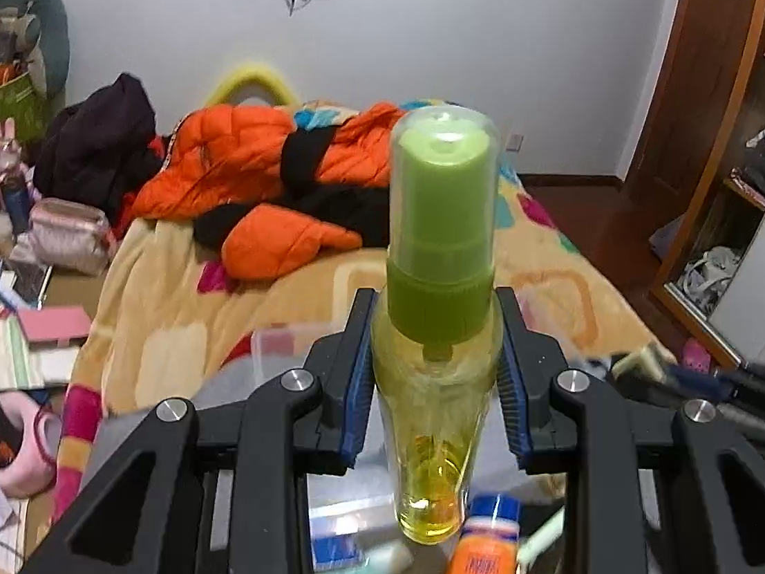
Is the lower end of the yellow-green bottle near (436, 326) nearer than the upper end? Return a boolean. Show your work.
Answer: Ends: lower (422, 543); upper (449, 105)
Axis, upper to lower (right, down, forward): (0.02, 0.80, 0.60)
Result: False
